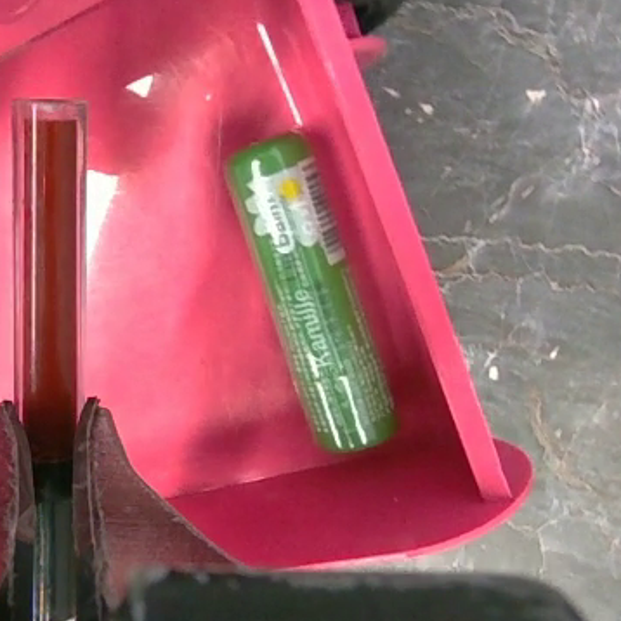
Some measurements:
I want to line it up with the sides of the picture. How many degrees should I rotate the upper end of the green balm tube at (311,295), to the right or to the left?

Turn it 17° to the right

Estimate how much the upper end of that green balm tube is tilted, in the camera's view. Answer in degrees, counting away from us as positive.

-15

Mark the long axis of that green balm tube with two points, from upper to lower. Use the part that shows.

(263,143) and (360,450)

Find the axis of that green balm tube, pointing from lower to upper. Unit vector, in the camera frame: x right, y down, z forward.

x=-0.28, y=-0.92, z=-0.27

